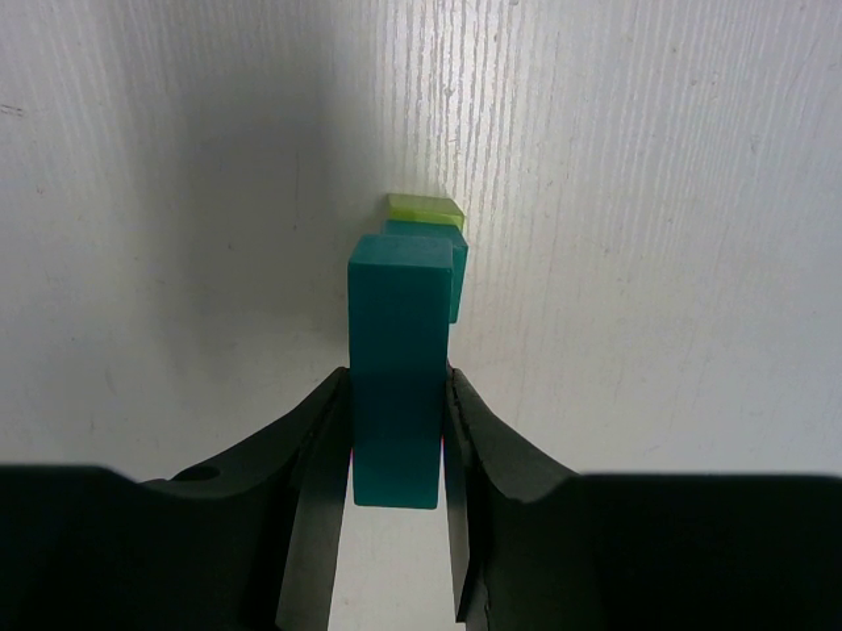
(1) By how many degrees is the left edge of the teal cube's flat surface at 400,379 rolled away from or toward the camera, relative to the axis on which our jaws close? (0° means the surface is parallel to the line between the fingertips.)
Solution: 0°.
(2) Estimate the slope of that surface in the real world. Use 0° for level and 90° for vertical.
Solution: 6°.
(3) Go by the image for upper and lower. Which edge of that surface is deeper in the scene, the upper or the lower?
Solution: Lower.
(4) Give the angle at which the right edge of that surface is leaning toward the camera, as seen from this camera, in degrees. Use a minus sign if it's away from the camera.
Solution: 2
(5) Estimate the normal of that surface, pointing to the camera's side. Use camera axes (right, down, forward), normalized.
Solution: x=0.00, y=0.37, z=-0.93
